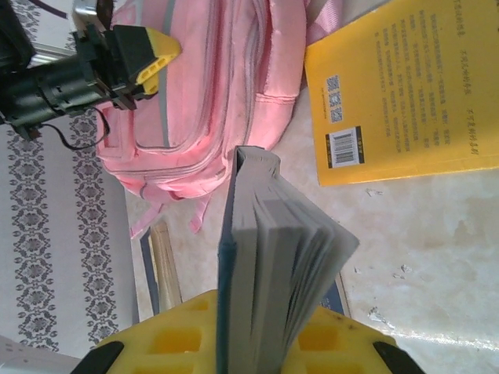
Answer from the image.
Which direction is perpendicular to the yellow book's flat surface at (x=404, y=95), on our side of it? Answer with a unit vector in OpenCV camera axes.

x=-0.76, y=0.05, z=-0.64

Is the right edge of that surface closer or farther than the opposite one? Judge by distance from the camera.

closer

